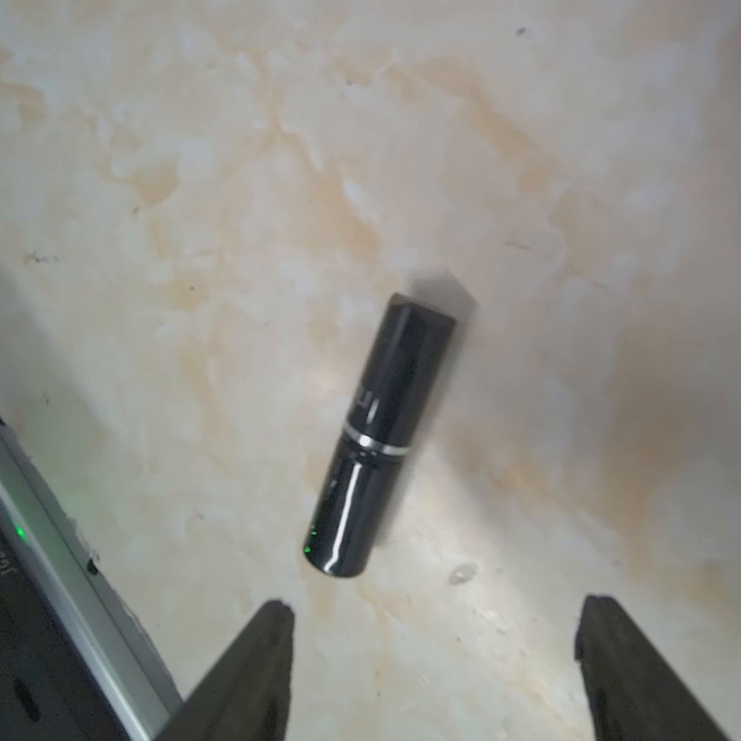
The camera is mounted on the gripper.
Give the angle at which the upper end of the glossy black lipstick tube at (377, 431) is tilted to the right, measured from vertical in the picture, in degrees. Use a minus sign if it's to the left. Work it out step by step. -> Ends: upper (422, 304); lower (326, 573)
Result: 20
